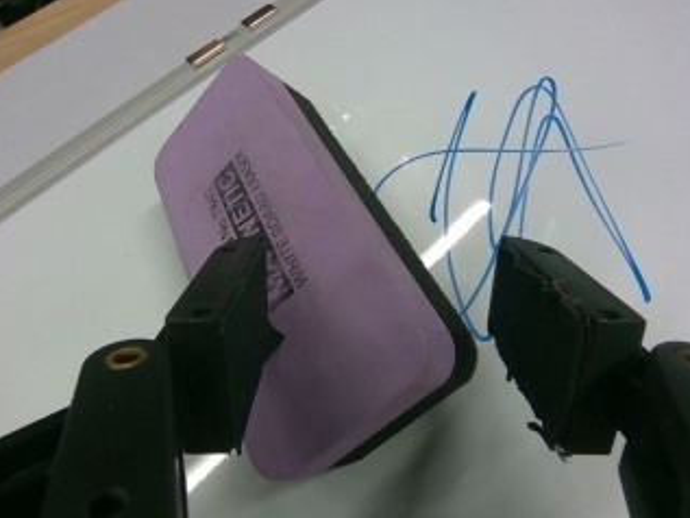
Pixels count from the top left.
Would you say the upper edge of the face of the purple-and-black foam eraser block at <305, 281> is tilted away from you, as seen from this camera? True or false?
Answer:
True
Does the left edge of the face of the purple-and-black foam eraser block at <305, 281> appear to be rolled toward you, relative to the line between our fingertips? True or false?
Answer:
False
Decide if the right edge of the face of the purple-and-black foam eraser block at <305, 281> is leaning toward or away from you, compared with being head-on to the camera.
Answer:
Toward
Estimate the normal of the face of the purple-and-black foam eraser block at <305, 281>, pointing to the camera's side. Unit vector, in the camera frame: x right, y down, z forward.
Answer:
x=-0.60, y=-0.15, z=-0.79
